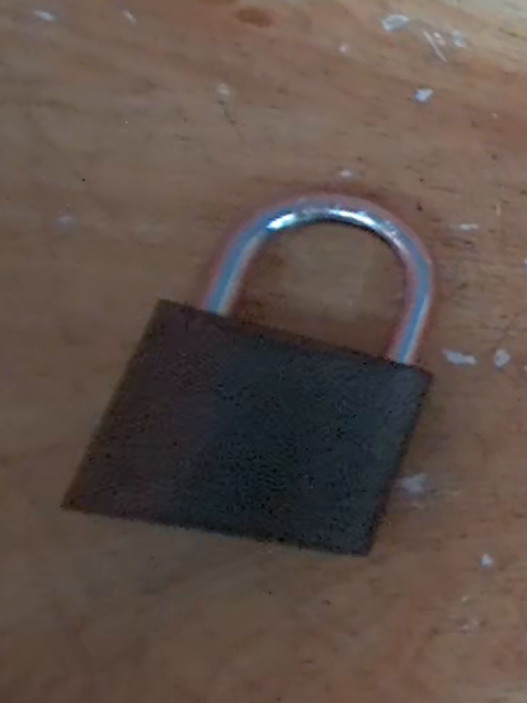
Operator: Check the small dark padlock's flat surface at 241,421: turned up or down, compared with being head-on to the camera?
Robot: Up
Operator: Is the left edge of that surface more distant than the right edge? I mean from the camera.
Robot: Yes
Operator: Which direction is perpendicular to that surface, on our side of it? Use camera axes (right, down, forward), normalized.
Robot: [-0.15, -0.21, -0.97]
